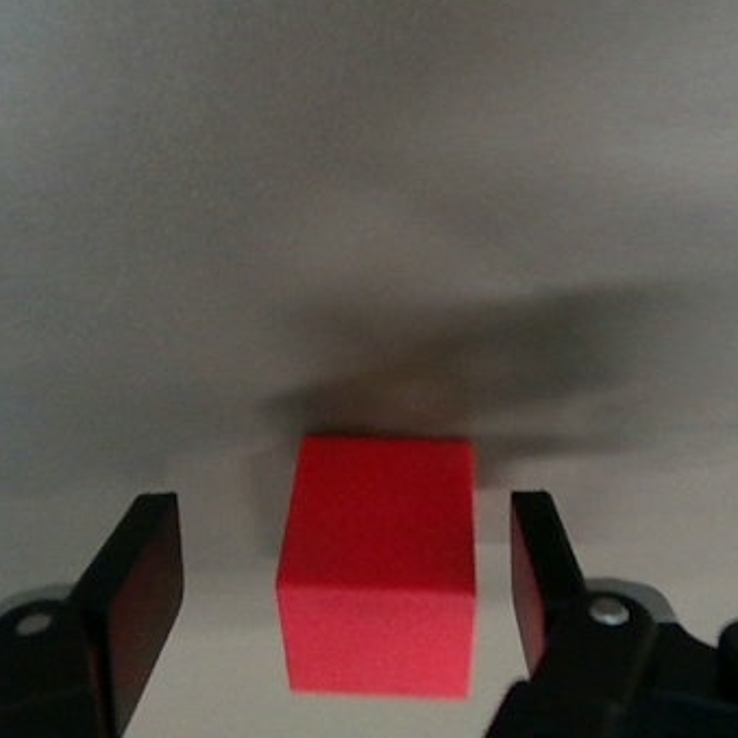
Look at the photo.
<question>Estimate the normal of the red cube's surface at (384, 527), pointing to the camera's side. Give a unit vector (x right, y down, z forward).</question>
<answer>(-0.02, -0.69, -0.73)</answer>
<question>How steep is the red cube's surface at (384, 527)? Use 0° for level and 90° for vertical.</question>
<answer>87°</answer>
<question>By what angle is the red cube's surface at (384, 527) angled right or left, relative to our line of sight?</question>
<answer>1° left</answer>
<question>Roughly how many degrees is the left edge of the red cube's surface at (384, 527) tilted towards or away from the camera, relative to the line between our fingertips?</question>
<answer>0°</answer>
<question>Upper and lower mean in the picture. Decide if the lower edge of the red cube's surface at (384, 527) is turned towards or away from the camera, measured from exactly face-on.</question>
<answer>Towards the camera</answer>
